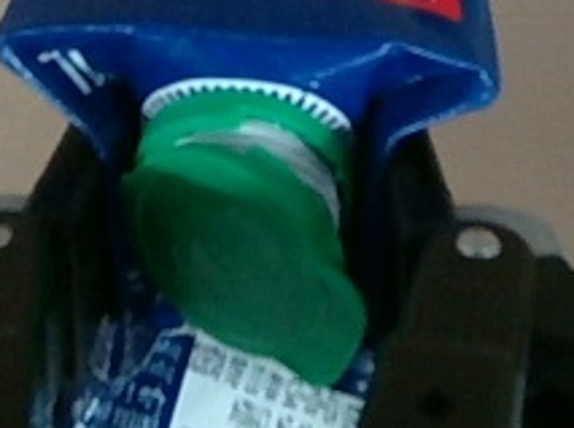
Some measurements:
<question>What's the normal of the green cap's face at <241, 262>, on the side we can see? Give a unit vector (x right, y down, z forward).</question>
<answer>[-0.34, 0.60, -0.72]</answer>
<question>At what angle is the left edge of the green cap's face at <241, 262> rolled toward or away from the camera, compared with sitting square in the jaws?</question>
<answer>away by 19°</answer>
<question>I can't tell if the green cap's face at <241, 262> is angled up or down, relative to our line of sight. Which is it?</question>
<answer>down</answer>
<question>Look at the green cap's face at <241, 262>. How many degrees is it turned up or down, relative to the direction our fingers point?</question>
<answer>down by 12°</answer>
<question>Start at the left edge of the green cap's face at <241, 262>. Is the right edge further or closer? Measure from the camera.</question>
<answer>closer</answer>
